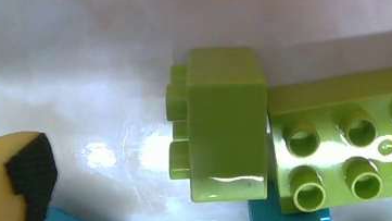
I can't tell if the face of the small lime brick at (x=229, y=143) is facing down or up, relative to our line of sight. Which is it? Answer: Down.
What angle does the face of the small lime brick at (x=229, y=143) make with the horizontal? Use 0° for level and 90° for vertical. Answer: 1 degree.
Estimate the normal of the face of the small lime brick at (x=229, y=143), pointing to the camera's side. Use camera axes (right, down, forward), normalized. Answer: [-0.01, 0.38, -0.92]
